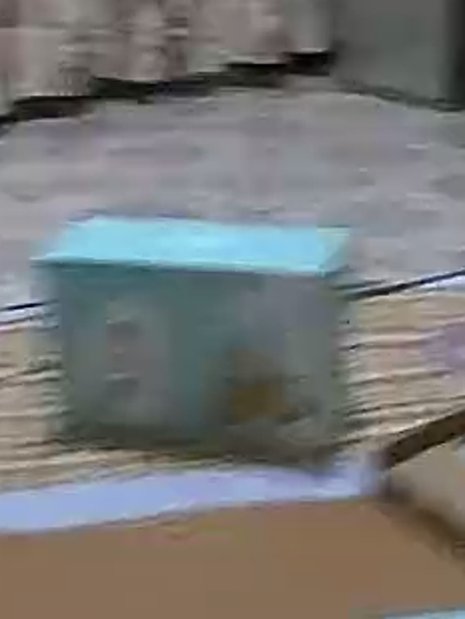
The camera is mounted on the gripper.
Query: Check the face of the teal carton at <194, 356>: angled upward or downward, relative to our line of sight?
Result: Down.
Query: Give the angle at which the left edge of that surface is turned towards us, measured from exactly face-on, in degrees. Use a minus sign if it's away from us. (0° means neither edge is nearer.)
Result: -19
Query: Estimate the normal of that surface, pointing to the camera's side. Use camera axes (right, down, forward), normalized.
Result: x=-0.27, y=0.32, z=-0.91
